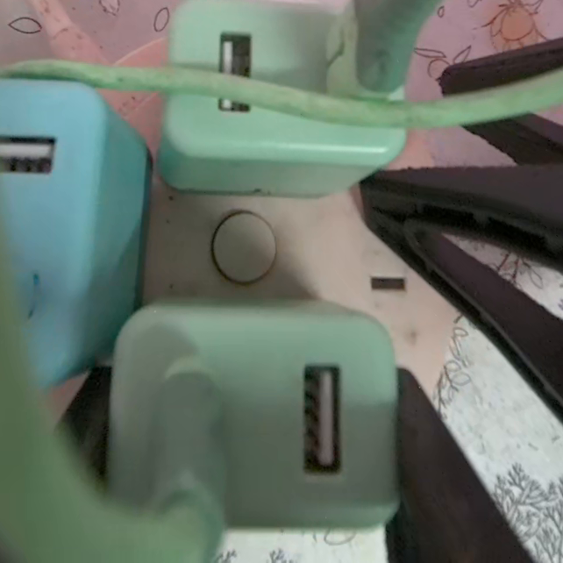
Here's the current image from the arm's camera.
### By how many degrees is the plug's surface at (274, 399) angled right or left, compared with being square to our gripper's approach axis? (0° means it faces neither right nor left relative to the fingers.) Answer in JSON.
{"direction": "right", "degrees": 3}

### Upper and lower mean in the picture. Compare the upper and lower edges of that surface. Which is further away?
Lower.

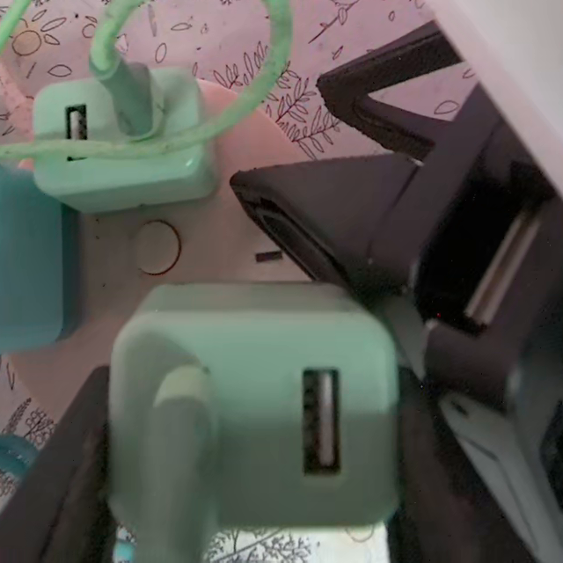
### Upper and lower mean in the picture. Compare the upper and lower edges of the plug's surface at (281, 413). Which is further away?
Lower.

